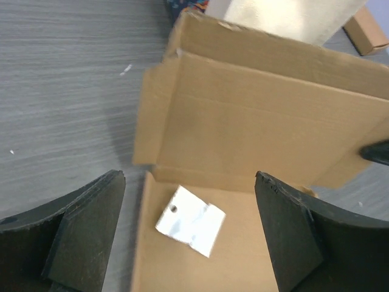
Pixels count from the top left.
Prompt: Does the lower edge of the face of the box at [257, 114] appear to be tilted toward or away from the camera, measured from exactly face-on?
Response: Away from the camera

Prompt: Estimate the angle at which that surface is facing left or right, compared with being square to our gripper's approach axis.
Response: 2° right

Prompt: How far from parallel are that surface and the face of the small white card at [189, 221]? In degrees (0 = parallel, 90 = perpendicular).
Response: 67°

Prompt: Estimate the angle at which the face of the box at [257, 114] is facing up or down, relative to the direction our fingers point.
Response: 1° down

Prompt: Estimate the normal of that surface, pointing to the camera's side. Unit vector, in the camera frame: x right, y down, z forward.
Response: x=0.04, y=0.78, z=-0.63

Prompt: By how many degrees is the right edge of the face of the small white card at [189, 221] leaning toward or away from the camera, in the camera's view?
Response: 17° away from the camera

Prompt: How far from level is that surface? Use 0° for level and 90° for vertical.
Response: 5°

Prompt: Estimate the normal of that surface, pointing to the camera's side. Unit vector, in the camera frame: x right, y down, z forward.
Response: x=0.31, y=-0.26, z=-0.92

